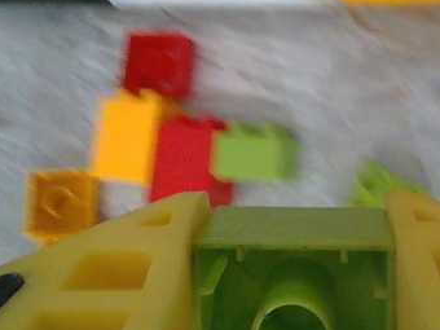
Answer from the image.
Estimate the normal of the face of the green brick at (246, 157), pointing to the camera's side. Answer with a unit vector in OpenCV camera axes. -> (-0.41, 0.01, -0.91)
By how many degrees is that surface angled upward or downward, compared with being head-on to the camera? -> 0°.
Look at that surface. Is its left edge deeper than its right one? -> Yes.
